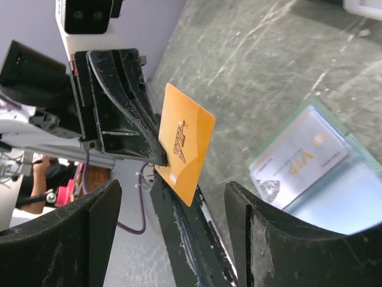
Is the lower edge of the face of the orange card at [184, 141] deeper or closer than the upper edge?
Deeper
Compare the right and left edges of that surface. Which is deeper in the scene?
Left
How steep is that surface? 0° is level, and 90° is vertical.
30°
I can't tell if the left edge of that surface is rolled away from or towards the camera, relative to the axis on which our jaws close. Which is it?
Away
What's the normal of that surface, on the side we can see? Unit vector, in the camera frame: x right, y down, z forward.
x=-0.77, y=0.23, z=-0.60
